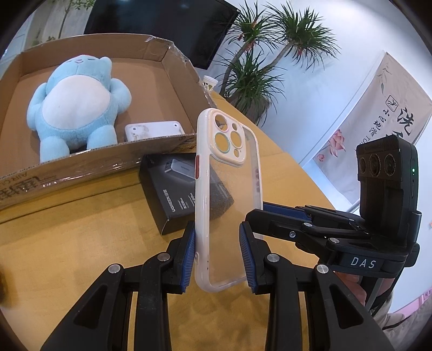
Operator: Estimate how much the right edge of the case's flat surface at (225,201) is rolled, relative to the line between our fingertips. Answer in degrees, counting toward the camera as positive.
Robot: -42
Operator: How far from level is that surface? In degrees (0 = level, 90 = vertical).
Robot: 36°
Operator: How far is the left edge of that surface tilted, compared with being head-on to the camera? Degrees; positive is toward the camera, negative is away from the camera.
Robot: 46
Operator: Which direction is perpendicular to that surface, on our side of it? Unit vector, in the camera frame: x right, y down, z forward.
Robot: x=0.68, y=-0.11, z=-0.73
